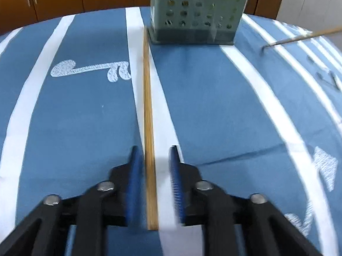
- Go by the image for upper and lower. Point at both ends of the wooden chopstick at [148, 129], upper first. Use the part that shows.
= [145, 28] and [153, 230]
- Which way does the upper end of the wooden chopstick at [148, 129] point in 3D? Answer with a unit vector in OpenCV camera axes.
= [-0.11, -0.83, 0.55]
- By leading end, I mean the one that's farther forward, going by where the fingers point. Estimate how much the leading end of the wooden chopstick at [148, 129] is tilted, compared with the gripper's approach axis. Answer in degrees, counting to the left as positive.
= 3
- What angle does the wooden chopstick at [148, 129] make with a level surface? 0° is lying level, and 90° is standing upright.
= 1 degree
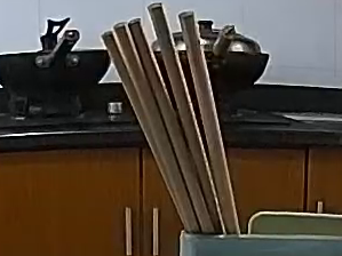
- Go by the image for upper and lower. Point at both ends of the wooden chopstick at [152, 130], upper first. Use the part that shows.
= [109, 29] and [194, 232]
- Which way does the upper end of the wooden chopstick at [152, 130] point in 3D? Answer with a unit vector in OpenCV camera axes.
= [-0.34, -0.88, -0.34]
